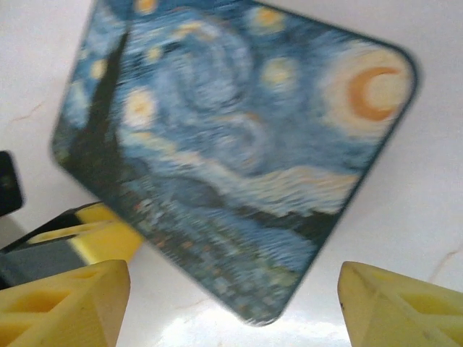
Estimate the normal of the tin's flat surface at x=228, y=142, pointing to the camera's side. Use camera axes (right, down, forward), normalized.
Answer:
(-0.42, 0.03, -0.91)
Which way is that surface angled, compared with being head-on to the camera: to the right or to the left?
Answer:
left
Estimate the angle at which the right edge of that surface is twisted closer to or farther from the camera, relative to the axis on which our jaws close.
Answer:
closer by 25°
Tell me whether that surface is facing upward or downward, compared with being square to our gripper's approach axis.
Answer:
up
